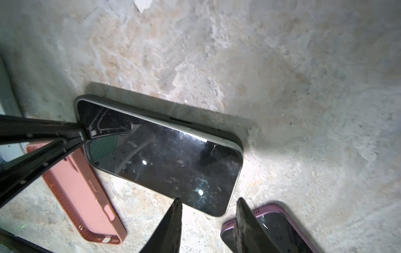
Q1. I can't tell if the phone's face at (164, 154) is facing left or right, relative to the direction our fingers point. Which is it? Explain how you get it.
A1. Normal (right, down, forward): [-0.27, 0.38, -0.88]
Fingers: [0.04, -0.46, 0.89]
Result: Left

